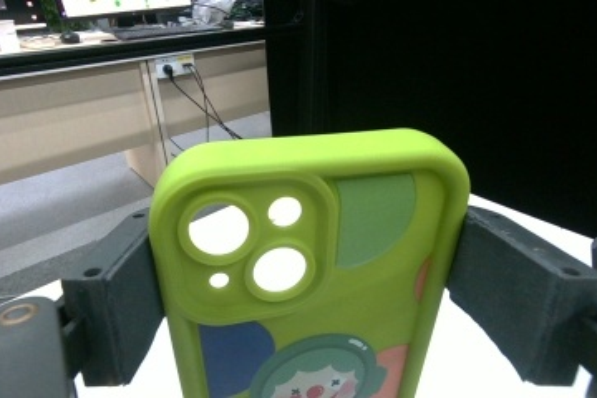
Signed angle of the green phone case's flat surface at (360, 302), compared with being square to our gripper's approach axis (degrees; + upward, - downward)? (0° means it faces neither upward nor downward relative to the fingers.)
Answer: -6
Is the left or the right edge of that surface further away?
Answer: Right.
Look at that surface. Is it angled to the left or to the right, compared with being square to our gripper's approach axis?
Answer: Right.
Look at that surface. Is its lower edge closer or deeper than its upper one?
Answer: Deeper.
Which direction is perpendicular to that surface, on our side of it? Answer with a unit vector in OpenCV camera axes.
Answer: [0.22, 0.39, -0.89]
